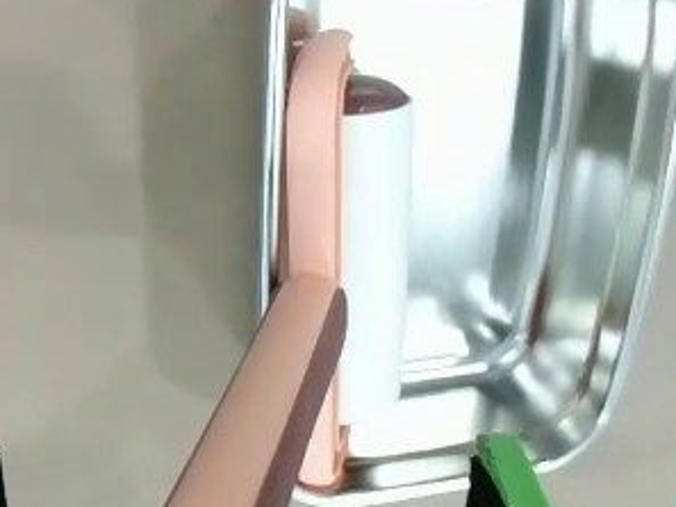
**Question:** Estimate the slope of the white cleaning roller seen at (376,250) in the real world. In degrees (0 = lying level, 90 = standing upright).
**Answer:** 1 deg

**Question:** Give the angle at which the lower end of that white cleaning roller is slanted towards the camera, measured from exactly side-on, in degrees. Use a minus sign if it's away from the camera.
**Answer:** -25

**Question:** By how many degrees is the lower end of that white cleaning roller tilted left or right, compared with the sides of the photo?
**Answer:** 2 deg left

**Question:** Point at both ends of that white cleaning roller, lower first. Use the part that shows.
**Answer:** (368,425) and (379,76)

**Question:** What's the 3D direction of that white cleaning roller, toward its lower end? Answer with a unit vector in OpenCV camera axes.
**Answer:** (-0.01, 0.91, 0.41)

